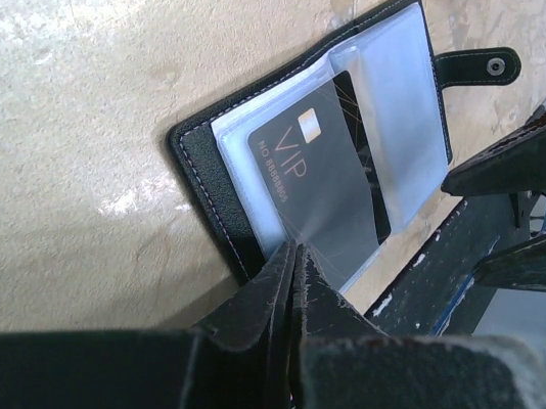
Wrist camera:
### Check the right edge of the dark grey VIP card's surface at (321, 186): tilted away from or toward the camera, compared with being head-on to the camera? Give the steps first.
Normal (right, down, forward): (0.62, 0.19, -0.76)
Result: Away from the camera.

